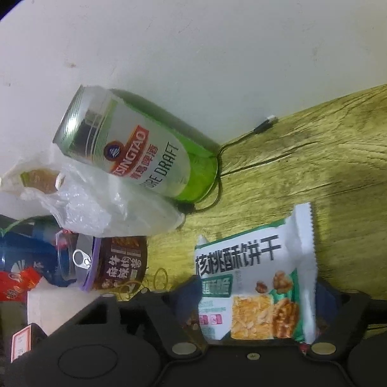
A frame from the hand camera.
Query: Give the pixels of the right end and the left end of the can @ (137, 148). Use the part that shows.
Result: (211, 186) and (65, 111)
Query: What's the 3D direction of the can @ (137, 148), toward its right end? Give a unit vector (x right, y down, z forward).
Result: (0.75, 0.35, 0.57)
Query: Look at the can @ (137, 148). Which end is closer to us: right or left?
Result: The left end
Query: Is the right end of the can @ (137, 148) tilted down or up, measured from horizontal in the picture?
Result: Down
